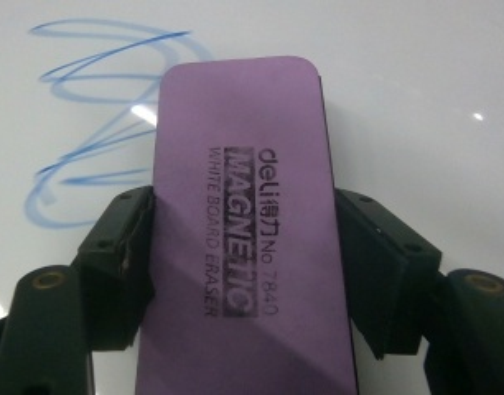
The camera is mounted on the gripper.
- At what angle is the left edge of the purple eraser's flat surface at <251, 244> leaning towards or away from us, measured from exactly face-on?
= 0°
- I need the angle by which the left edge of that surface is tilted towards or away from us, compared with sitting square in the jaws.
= away from us by 7°
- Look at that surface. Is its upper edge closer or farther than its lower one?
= farther
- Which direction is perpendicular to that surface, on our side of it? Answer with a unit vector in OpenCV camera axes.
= x=0.00, y=-0.32, z=-0.95
